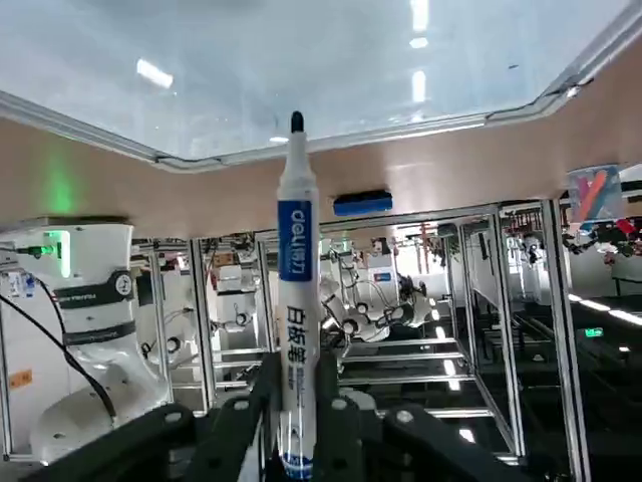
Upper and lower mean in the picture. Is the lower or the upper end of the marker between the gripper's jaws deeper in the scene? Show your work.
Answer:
Ends: upper (x=296, y=111); lower (x=299, y=479)
Axis, lower to upper (right, down, forward): x=0.00, y=-0.99, z=-0.15
Result: lower
